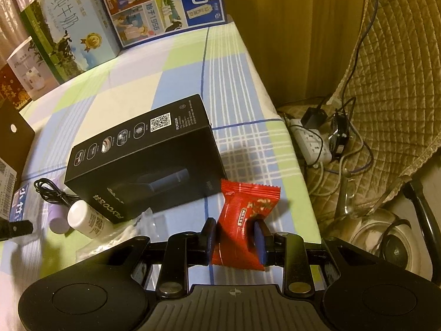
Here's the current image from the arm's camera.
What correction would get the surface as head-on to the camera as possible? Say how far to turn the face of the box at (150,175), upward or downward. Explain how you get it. Normal (right, down, forward): (0.22, 0.71, -0.67)
Result: turn it 47° up
